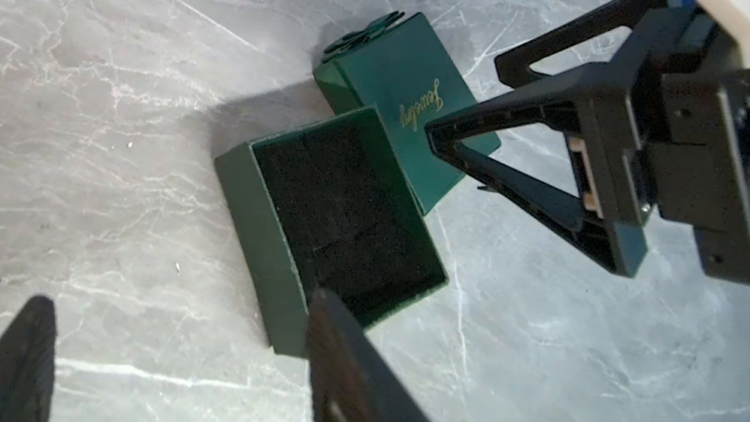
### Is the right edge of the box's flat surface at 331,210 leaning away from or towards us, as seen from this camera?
away from us

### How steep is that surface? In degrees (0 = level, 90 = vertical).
1°

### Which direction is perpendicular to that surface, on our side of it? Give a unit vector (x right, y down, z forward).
x=0.67, y=-0.15, z=-0.73

